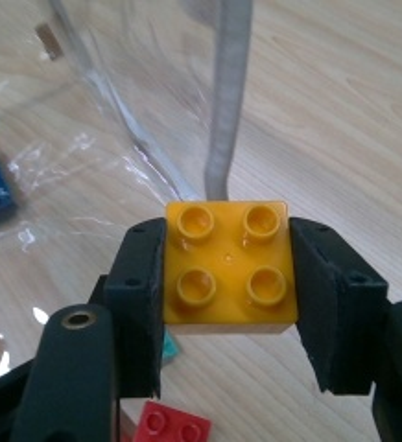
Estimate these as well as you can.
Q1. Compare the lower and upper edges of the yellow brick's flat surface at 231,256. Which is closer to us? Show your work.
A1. Normal (right, down, forward): (-0.01, -0.34, -0.94)
Result: the lower edge

